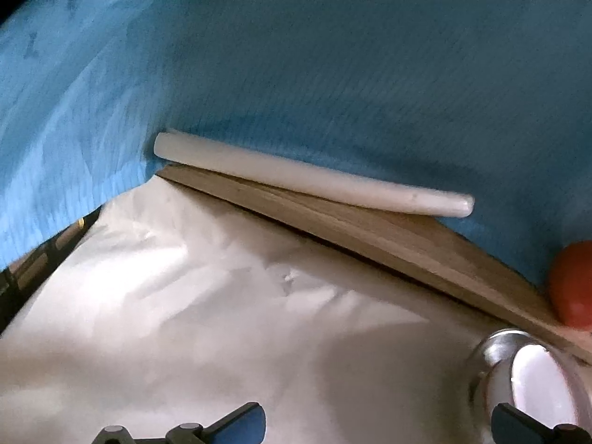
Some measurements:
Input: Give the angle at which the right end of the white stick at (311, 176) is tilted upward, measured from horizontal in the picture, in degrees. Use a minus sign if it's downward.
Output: -13
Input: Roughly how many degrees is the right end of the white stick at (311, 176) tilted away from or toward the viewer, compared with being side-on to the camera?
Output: 0 degrees
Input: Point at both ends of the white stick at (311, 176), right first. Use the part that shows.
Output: (468, 222) and (152, 151)
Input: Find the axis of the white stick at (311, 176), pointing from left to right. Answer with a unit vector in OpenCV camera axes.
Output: x=0.98, y=0.22, z=-0.01
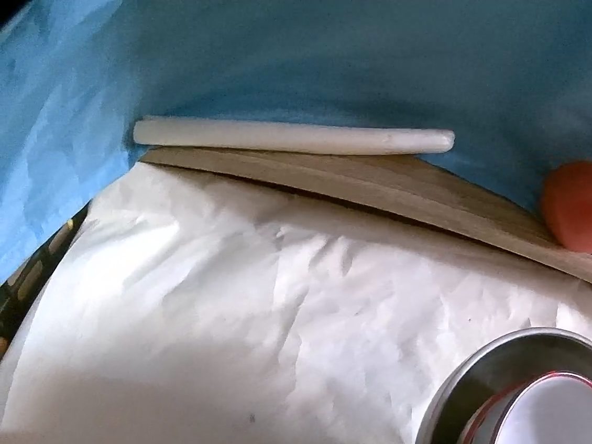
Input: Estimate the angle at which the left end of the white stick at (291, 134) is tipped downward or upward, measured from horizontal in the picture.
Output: Up by 3 degrees
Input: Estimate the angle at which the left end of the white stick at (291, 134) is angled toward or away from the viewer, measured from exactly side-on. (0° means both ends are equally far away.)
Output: Toward by 1 degree
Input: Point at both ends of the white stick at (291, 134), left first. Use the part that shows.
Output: (132, 140) and (450, 155)
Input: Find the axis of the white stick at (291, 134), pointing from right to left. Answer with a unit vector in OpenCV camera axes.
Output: x=-1.00, y=-0.05, z=-0.05
